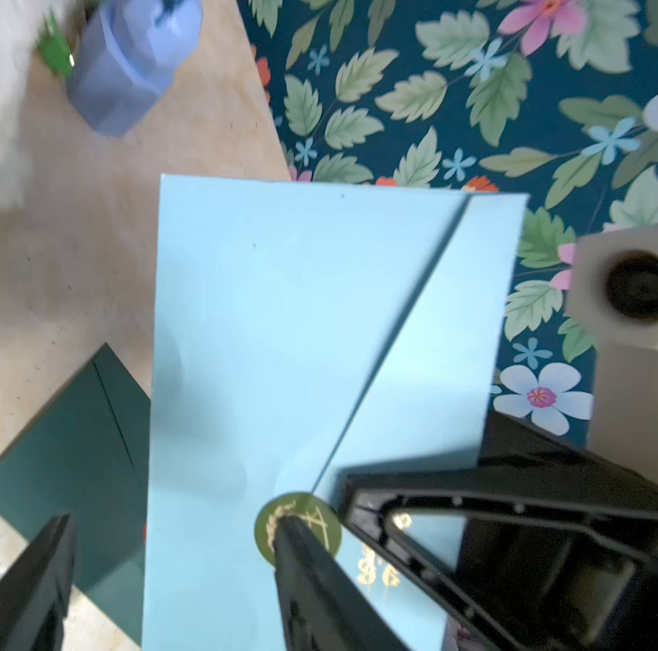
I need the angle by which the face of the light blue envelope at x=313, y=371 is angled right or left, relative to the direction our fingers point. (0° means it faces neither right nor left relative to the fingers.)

3° left

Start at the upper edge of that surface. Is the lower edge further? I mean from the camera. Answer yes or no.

Yes

